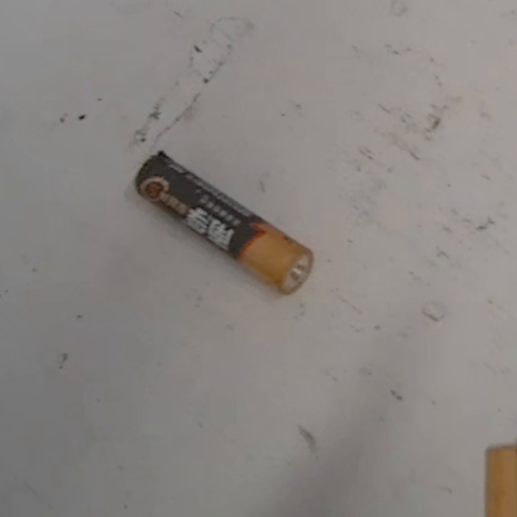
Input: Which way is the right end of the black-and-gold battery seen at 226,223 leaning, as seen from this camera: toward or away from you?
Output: Toward.
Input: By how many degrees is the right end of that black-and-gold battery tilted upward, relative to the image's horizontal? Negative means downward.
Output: -35
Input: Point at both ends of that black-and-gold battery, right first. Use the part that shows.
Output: 306,279 and 141,165
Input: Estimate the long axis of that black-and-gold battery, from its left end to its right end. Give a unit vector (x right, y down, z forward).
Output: (0.73, 0.49, -0.48)
